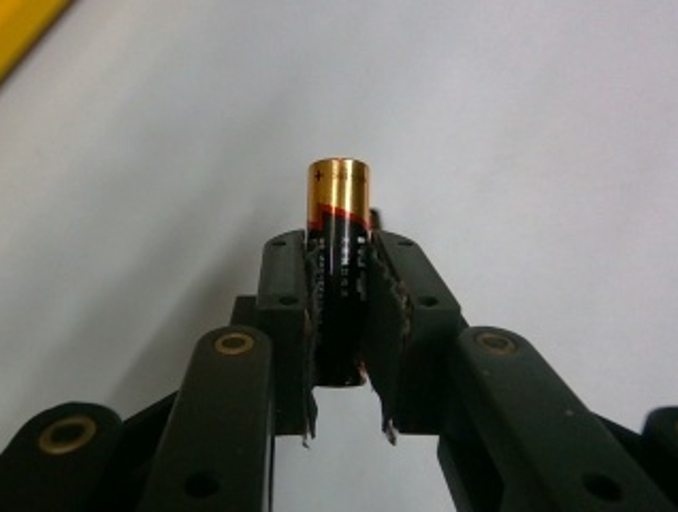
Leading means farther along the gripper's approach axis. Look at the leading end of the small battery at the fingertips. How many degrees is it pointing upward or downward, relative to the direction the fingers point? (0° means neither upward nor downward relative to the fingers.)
upward by 69°

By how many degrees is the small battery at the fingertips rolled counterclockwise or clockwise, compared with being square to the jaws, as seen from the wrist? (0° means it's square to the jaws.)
0°

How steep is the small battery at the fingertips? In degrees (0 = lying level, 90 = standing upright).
11°

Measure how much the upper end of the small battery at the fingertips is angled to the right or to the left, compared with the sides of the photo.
0°

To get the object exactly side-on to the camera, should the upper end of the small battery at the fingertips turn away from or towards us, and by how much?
turn it towards us by 1°

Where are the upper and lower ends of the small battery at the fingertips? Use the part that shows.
[337, 158] and [339, 385]

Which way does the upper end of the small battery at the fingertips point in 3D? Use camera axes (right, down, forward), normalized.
x=-0.01, y=-1.00, z=0.05

